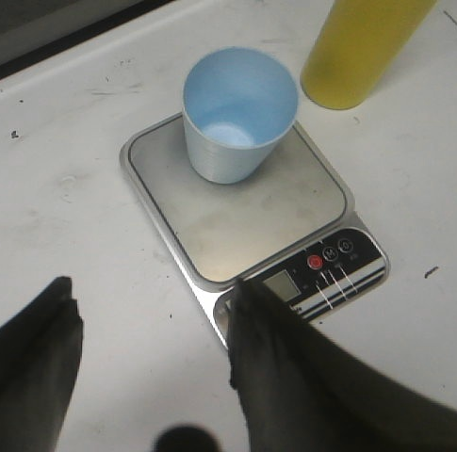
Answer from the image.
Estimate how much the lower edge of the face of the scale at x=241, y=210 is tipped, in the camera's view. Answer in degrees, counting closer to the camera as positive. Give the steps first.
Normal (right, down, forward): x=0.15, y=-0.30, z=-0.94
Result: 19
